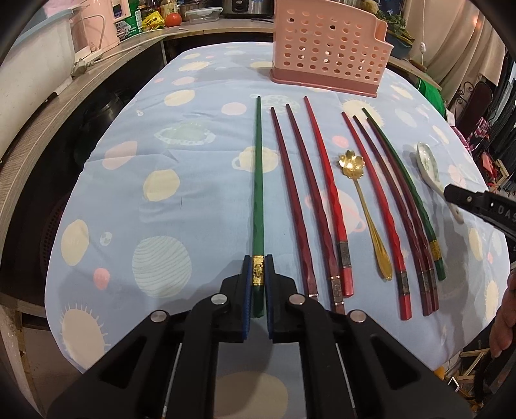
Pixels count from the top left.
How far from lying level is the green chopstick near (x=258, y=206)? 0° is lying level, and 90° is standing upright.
1°
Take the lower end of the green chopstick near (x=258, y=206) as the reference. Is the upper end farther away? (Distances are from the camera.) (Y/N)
Y
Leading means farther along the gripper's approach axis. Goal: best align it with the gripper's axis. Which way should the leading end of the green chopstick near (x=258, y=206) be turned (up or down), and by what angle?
turn it down by 45°
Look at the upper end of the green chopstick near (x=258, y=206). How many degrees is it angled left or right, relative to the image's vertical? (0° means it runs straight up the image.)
0°
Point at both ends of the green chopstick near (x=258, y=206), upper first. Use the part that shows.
(x=258, y=96) and (x=258, y=317)
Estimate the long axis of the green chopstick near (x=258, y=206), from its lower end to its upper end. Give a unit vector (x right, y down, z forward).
x=0.00, y=-0.87, z=0.50
